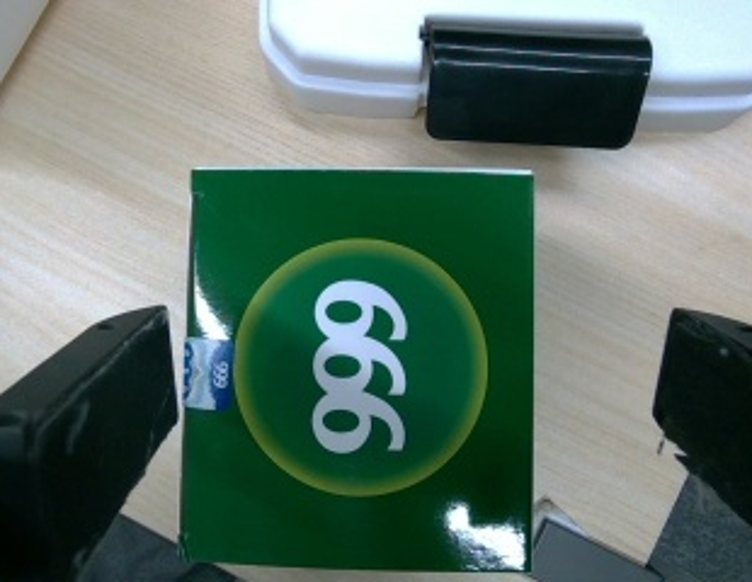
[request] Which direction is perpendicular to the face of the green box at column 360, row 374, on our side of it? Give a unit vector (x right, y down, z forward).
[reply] (-0.01, -0.05, -1.00)
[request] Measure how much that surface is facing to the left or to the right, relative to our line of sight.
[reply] 2 deg left
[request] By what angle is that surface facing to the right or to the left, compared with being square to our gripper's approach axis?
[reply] 2 deg left
